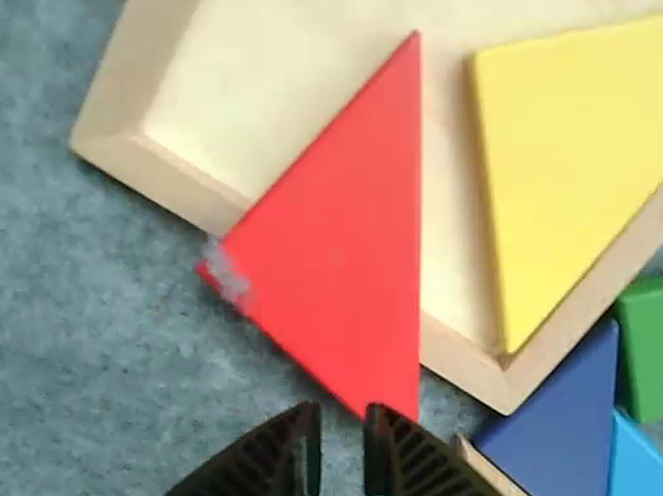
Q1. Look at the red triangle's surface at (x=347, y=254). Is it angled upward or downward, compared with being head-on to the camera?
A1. downward

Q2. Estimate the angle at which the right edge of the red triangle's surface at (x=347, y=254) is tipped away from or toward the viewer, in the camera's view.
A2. away from the viewer by 3°

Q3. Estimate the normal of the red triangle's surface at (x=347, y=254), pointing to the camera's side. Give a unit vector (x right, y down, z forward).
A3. [0.02, 0.23, -0.97]

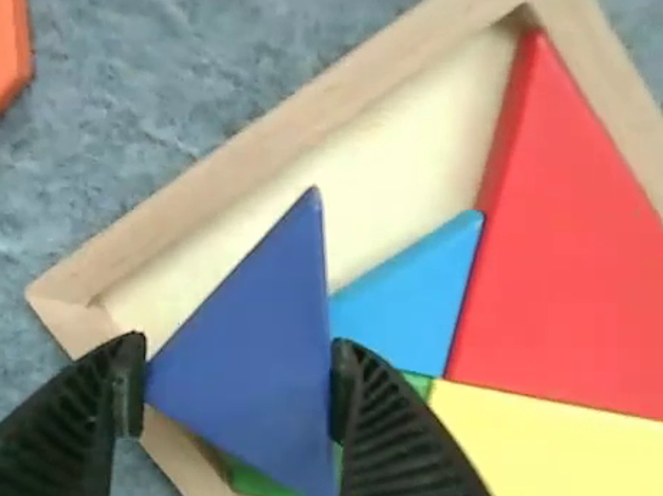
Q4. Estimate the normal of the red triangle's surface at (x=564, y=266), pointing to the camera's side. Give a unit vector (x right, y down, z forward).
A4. [0.08, 0.26, -0.96]

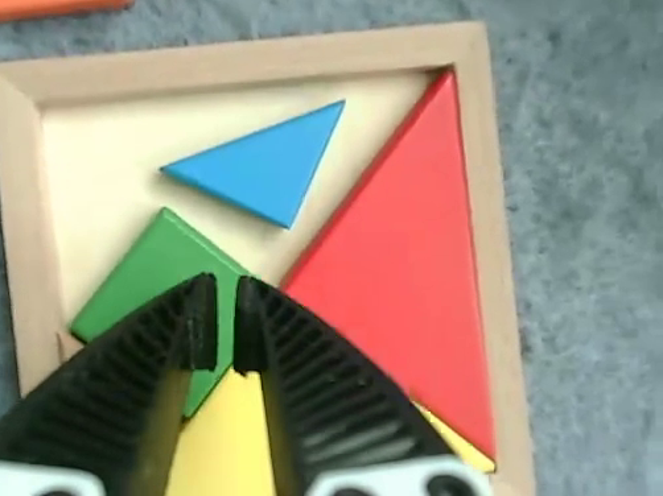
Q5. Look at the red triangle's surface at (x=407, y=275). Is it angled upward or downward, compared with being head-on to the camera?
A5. downward

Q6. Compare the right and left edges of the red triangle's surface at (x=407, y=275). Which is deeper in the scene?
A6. the right edge

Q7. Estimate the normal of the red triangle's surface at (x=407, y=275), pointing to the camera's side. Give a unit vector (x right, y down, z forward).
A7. [0.25, 0.09, -0.96]

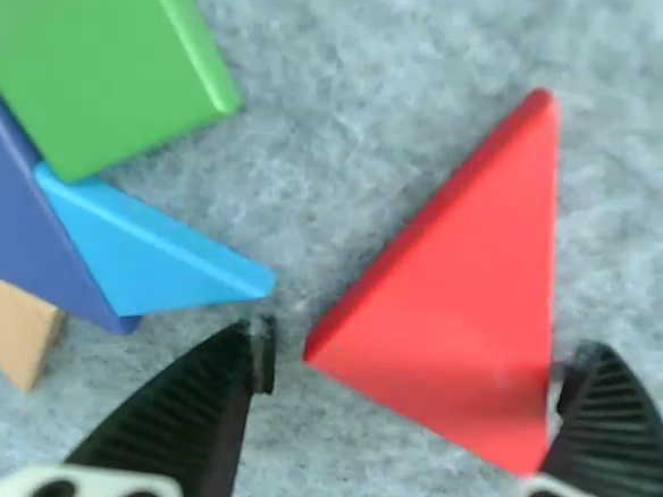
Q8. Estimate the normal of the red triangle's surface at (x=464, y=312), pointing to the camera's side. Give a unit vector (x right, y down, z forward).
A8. [-0.05, 0.53, -0.85]

